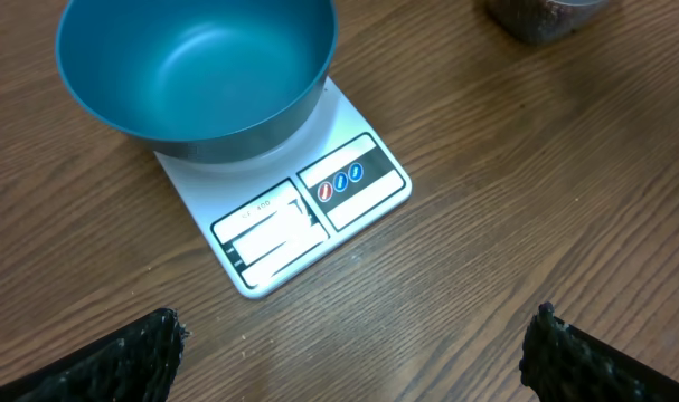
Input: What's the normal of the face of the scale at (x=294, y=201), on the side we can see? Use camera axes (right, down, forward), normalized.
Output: x=0.06, y=-0.29, z=-0.95
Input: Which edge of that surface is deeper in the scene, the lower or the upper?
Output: The upper edge
